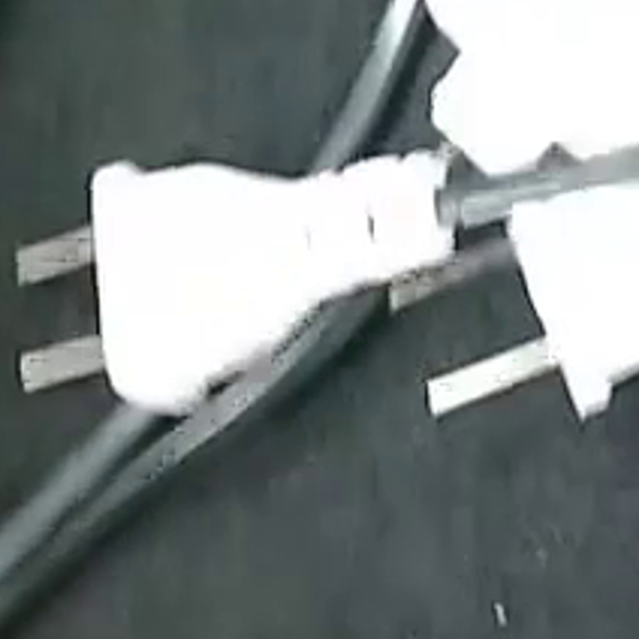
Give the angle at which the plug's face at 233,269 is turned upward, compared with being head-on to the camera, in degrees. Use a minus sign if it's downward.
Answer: -19
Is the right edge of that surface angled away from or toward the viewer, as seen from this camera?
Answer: Toward
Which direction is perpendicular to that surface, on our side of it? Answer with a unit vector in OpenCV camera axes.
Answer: (-0.14, 0.36, -0.92)
